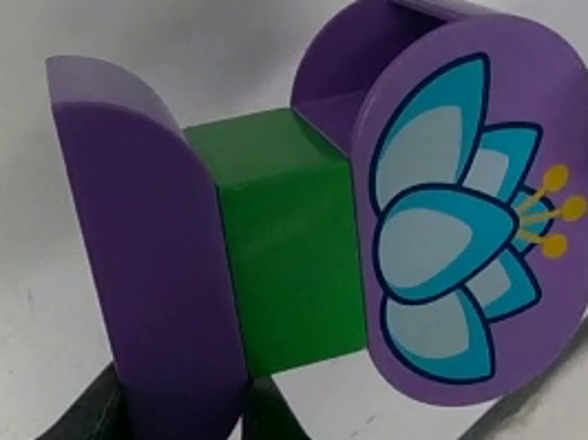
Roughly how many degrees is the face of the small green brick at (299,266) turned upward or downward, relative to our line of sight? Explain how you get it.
Normal (right, down, forward): x=0.22, y=0.40, z=-0.89
Result: 27° down
